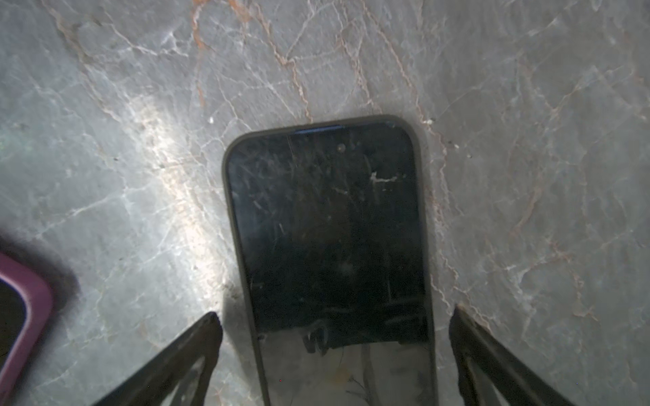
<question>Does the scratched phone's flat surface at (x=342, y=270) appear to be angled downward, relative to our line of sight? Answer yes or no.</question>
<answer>Yes.</answer>
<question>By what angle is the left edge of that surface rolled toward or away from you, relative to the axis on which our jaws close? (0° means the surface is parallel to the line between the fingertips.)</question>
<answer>2° toward.</answer>
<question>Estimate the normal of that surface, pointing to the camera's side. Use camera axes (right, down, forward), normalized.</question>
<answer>(0.01, 0.18, -0.98)</answer>
